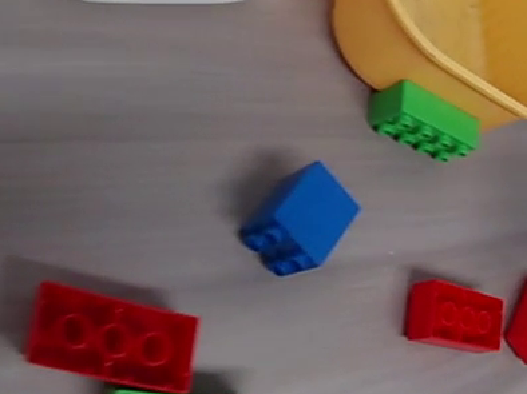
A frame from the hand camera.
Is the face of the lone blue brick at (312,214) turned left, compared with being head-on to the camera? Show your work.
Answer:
Normal (right, down, forward): x=0.50, y=-0.24, z=-0.83
Result: no
